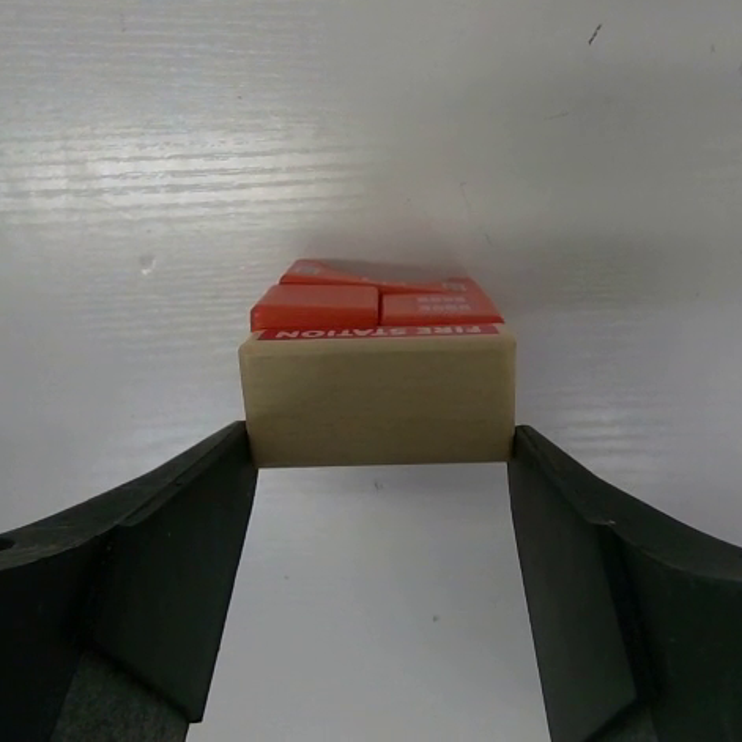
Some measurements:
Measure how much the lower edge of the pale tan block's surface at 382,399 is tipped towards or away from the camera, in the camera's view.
21° away

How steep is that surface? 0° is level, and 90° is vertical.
3°

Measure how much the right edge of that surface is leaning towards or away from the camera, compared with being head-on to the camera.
4° towards

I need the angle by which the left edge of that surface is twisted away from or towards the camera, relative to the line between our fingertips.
1° away

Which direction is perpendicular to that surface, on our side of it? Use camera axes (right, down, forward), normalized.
x=-0.08, y=0.32, z=-0.94

